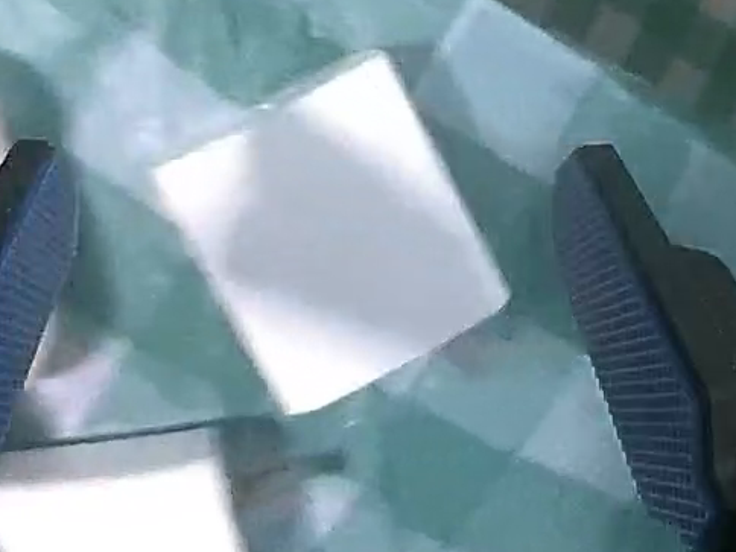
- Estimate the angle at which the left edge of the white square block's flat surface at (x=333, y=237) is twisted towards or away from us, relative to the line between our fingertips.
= Towards us by 6 deg
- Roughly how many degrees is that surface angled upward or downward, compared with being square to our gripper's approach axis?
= Upward by 20 deg
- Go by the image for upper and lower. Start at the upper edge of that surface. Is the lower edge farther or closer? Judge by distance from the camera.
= Farther
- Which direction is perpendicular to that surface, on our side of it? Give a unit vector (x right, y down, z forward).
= (0.16, 0.27, -0.95)
